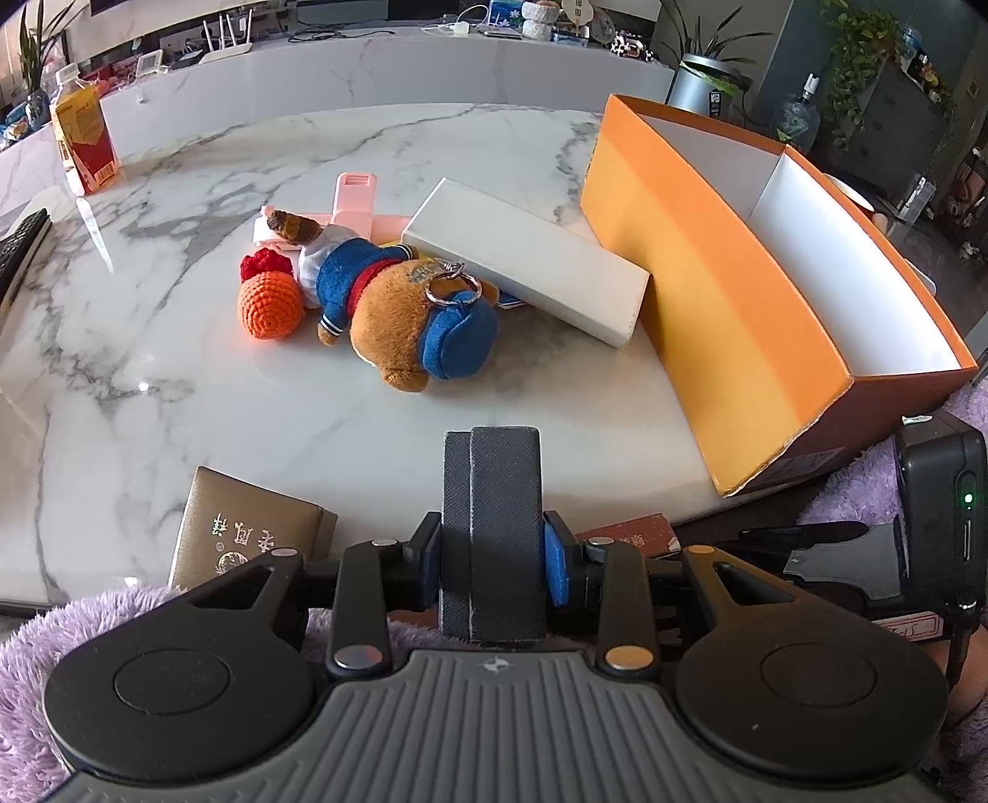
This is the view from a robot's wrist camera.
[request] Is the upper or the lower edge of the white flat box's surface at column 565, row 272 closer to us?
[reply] the lower edge
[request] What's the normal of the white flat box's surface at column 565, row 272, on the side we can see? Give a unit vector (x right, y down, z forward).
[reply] (0.19, -0.23, -0.95)
